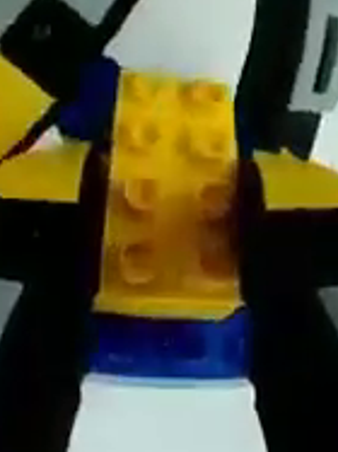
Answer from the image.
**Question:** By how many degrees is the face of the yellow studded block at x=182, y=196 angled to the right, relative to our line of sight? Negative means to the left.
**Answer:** 12

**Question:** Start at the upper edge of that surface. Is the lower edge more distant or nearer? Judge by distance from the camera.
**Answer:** Nearer.

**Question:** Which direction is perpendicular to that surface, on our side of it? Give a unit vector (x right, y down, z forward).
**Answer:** [0.17, -0.40, -0.90]

